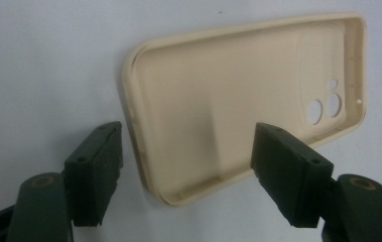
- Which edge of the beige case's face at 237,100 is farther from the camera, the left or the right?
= right
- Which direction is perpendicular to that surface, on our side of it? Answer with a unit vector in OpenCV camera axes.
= [0.46, 0.12, -0.88]
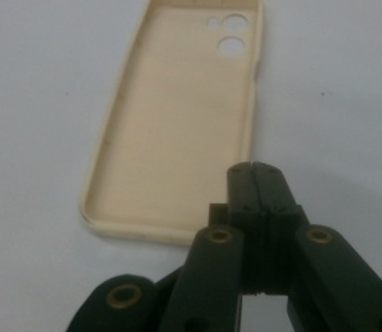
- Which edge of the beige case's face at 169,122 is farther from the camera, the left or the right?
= left
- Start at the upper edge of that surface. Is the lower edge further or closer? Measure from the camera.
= closer
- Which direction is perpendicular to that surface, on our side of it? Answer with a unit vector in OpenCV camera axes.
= [-0.21, -0.41, -0.89]
